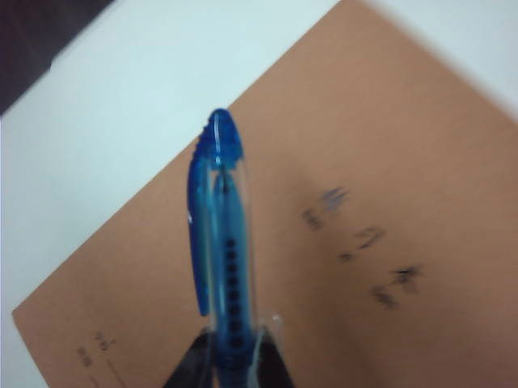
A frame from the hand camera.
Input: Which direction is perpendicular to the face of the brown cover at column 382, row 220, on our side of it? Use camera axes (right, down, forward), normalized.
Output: x=-0.26, y=-0.16, z=-0.95
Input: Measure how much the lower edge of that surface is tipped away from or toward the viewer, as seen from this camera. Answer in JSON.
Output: {"direction": "toward", "degrees": 6}
